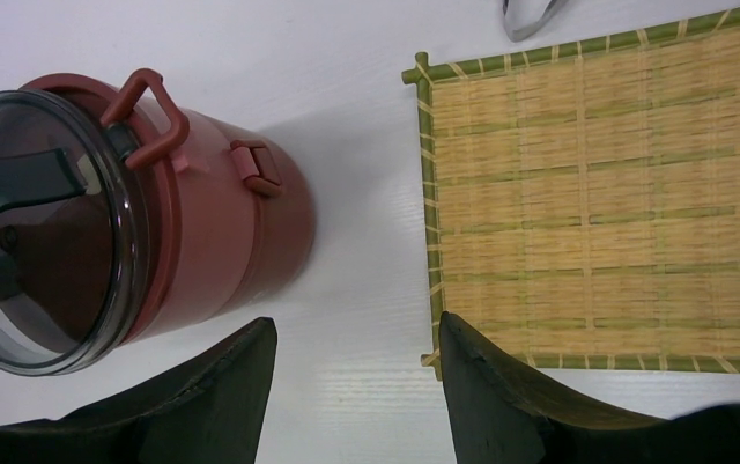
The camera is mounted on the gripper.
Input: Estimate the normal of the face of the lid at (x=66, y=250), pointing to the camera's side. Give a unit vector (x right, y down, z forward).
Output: [-0.35, 0.07, -0.93]
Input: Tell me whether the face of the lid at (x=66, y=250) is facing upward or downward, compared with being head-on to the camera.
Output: Down.
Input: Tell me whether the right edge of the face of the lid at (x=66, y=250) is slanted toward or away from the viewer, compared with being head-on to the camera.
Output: Toward.
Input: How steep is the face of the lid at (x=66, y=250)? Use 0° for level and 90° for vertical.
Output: 3 degrees.
